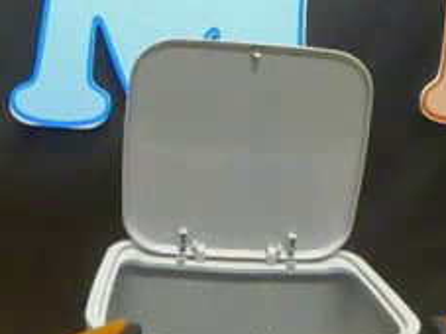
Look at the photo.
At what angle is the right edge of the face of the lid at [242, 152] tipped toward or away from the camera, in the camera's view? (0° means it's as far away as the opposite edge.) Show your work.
Normal (right, down, forward): [0.08, 0.34, -0.94]
Result: Away by 6 deg.
